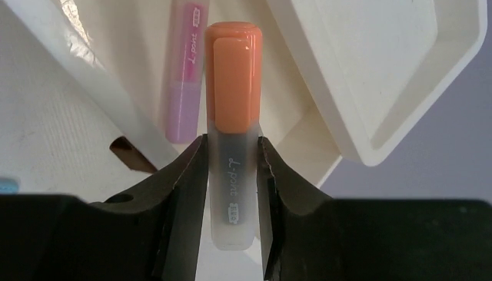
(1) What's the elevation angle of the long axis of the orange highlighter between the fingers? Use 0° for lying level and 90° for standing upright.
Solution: 9°
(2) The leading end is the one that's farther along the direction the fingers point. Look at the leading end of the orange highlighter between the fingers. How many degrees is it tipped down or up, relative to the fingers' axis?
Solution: up by 62°
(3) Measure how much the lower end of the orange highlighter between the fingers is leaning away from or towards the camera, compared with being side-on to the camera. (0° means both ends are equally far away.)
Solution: away by 32°
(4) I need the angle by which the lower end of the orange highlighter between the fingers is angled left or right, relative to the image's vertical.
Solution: 0°
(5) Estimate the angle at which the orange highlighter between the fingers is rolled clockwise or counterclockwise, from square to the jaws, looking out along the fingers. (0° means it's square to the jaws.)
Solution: clockwise by 1°
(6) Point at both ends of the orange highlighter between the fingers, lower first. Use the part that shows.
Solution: (233, 250) and (233, 22)
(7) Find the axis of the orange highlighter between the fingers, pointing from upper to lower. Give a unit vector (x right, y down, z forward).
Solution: (-0.02, 0.88, 0.48)
